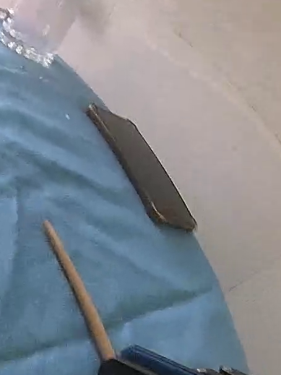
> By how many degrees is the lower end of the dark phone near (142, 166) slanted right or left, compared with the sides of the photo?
Right by 33 degrees
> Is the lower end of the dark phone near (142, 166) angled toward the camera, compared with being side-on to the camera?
Yep
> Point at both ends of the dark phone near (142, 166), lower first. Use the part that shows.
(182, 236) and (94, 101)
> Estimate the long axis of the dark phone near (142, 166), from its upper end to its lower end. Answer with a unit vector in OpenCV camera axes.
[0.46, 0.76, -0.46]
